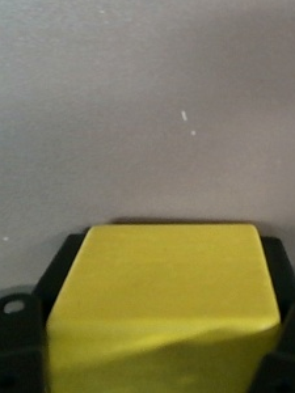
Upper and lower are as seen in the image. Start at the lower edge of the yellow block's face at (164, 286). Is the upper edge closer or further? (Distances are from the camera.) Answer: Further
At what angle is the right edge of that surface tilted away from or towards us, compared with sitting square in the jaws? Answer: 1 deg away from us
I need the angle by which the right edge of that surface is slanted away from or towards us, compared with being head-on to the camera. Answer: 3 deg towards us
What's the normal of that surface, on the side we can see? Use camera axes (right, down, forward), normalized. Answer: [-0.04, -0.90, -0.43]
